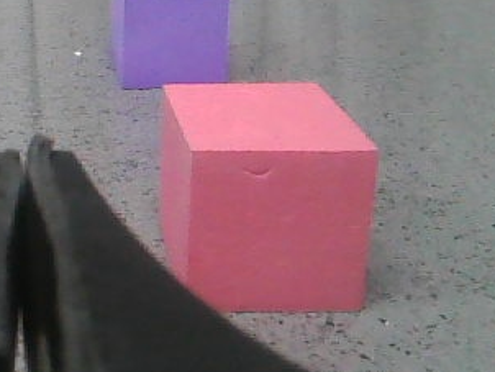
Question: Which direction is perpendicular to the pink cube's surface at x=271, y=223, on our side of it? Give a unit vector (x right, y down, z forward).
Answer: x=0.20, y=0.46, z=-0.86

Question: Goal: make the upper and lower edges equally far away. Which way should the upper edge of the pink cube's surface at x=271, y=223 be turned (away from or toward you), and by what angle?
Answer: turn it 31 degrees away from me

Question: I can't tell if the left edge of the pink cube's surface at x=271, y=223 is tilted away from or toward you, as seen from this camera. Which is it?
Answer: toward

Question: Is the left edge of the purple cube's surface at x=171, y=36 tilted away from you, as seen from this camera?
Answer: nope

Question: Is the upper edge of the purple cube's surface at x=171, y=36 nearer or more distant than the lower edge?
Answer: nearer

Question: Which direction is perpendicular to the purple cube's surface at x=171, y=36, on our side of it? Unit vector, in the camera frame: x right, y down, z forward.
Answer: x=0.26, y=0.46, z=-0.85

